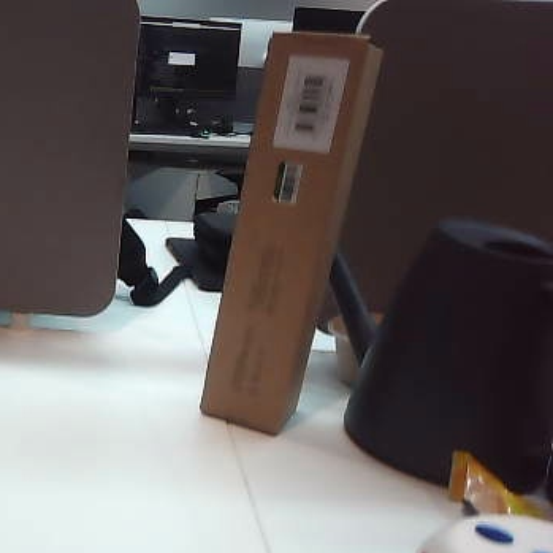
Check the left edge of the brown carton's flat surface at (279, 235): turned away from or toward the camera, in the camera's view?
Away
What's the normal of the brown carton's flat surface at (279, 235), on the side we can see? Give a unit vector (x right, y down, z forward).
(-0.26, 0.17, -0.95)
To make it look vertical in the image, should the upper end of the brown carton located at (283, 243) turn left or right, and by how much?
Turn it 11° left
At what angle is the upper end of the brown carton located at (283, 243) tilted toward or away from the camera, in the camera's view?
11° toward
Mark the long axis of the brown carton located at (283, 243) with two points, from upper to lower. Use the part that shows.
(326, 32) and (246, 429)
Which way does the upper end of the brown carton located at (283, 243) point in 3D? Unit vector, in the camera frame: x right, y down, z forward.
(0.17, -0.96, -0.22)
